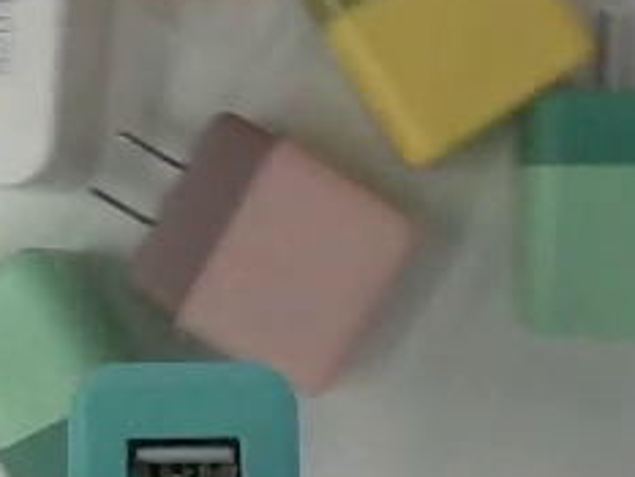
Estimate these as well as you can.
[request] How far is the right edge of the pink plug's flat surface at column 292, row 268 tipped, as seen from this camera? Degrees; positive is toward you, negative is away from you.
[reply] -1
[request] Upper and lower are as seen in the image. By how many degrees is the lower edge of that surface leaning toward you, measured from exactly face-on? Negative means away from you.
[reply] -3
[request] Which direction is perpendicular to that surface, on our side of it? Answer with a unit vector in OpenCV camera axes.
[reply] [0.04, 0.02, -1.00]
